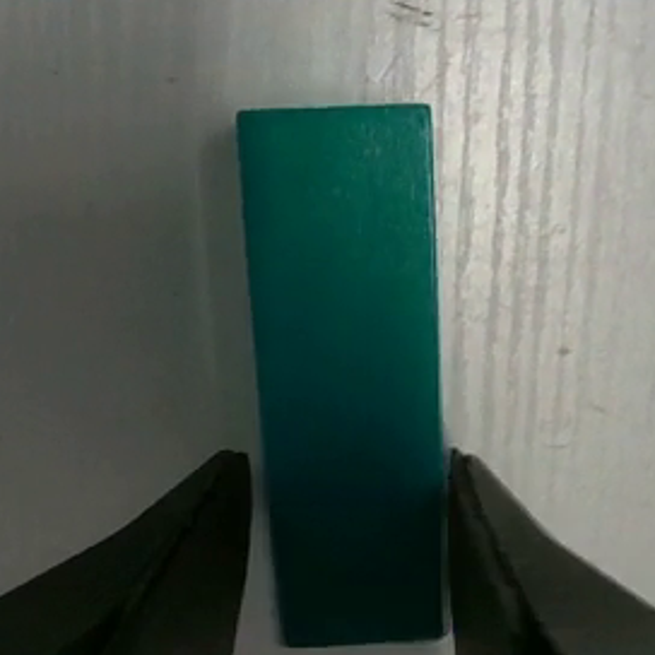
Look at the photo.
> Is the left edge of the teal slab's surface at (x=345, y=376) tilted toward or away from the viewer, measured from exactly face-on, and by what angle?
toward by 4°
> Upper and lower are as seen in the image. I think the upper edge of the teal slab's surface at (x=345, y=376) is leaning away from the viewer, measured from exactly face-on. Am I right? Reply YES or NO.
NO
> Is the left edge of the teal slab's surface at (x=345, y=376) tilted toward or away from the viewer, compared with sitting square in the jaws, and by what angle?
toward by 6°
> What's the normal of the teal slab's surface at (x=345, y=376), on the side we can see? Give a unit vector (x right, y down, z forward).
x=0.05, y=0.21, z=-0.98
